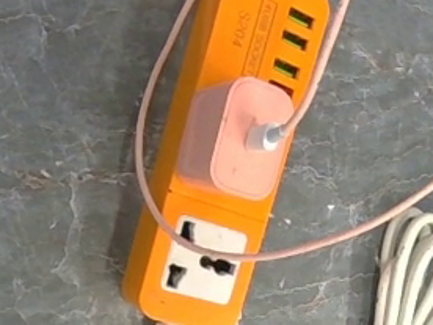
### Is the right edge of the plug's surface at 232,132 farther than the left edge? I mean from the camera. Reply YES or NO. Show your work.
Normal (right, down, forward): (0.34, 0.01, -0.94)
Result: YES

